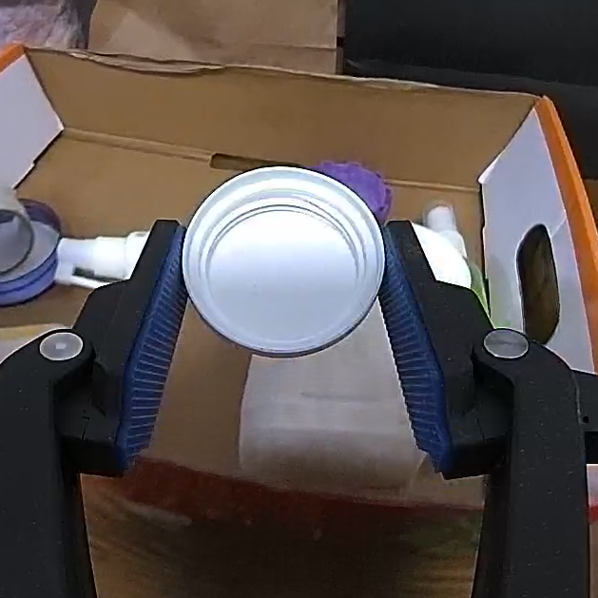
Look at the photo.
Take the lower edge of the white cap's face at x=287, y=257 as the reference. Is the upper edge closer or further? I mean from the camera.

Further

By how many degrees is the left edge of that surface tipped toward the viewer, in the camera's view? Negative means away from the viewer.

4

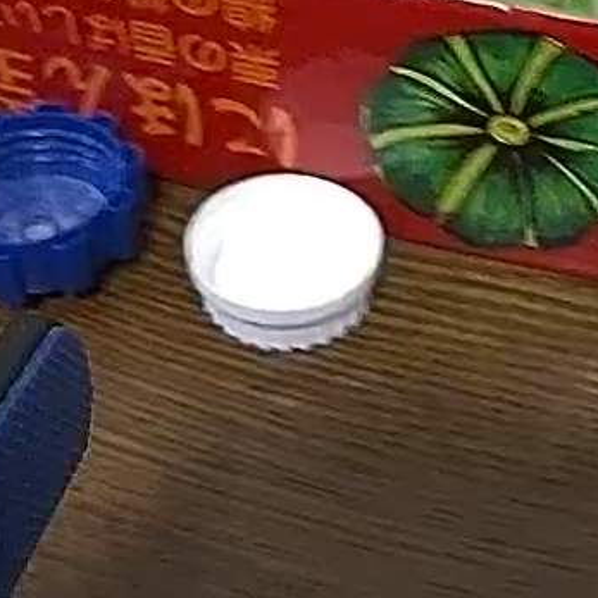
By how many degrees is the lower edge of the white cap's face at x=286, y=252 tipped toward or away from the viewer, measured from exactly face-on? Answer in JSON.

{"direction": "toward", "degrees": 43}

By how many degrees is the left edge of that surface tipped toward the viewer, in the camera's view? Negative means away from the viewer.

-4

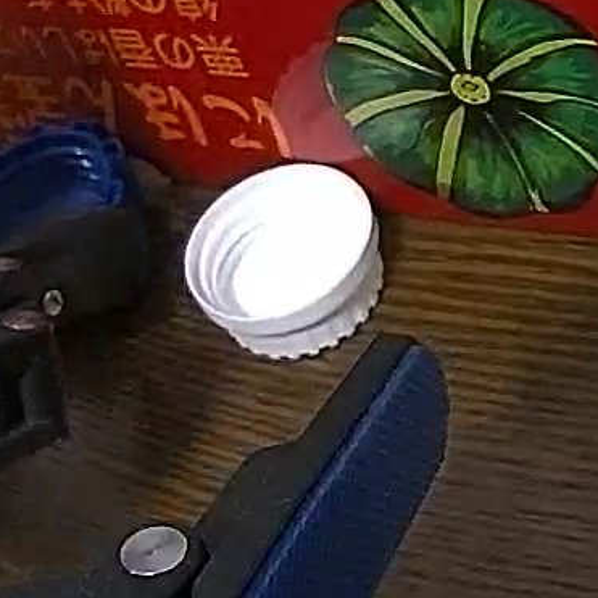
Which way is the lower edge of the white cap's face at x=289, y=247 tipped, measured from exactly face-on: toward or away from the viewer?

Toward

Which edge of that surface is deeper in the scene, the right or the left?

Left

